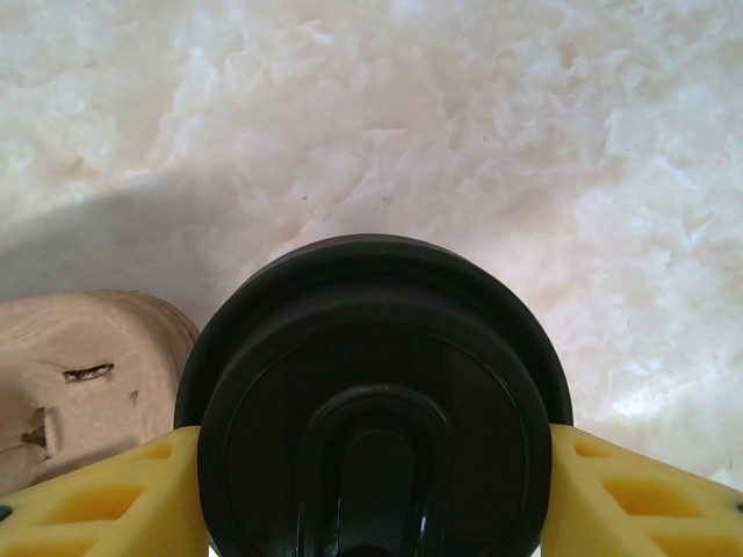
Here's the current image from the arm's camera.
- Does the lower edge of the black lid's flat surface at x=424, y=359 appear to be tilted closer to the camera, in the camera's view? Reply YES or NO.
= NO
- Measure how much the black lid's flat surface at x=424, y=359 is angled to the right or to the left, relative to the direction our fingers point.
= 1 degree right
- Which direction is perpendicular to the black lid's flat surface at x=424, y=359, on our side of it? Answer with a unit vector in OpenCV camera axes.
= (0.02, 0.11, -0.99)
